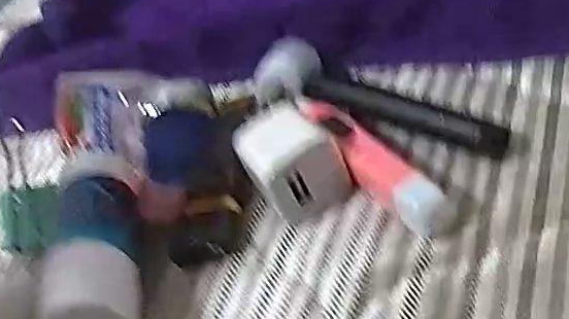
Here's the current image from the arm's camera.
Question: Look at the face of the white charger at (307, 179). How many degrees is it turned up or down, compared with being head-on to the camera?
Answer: down by 21 degrees

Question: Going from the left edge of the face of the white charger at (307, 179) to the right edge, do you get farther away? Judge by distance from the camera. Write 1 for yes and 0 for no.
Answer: 1

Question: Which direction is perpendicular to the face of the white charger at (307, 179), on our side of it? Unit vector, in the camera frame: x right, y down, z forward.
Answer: [0.27, 0.31, -0.91]

